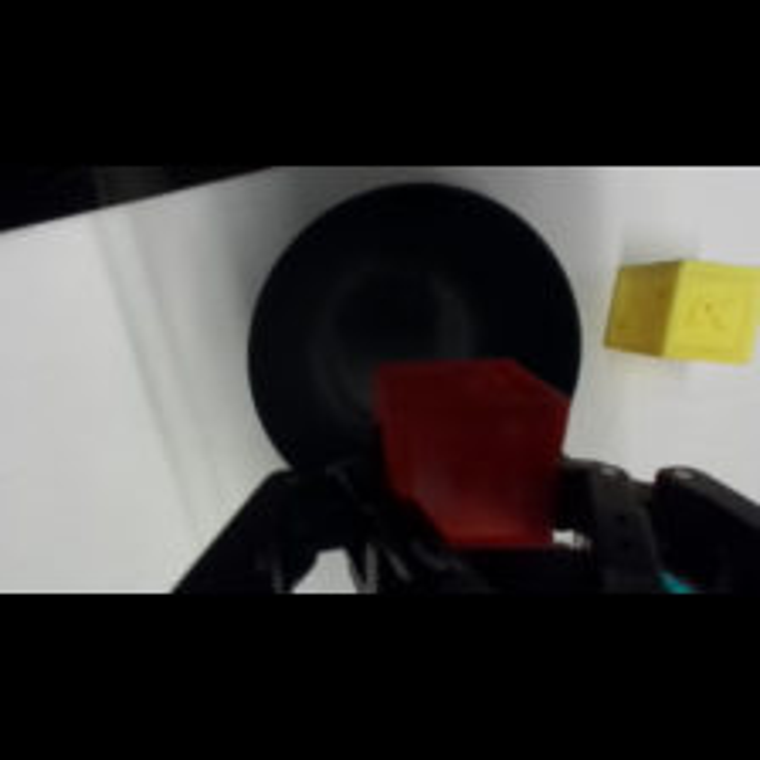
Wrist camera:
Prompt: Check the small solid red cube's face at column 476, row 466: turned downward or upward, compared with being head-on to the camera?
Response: down

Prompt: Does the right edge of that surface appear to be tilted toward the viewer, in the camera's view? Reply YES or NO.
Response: NO

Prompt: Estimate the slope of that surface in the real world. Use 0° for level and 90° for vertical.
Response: 5°

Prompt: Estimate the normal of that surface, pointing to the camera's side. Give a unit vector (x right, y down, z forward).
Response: (0.10, 0.26, -0.96)

